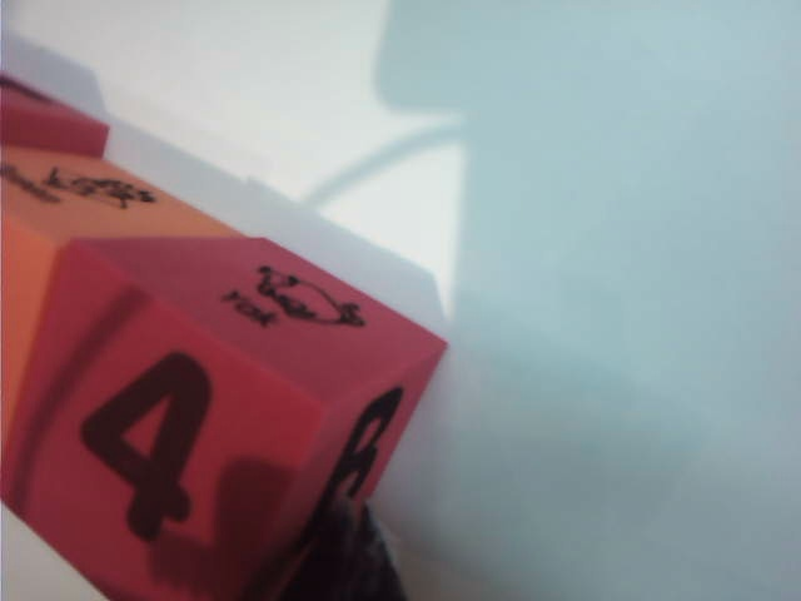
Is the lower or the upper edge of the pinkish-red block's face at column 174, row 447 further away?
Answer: lower
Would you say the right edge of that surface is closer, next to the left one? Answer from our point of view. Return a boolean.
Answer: true
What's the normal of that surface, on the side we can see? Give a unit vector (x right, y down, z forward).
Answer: [-0.37, 0.09, -0.92]
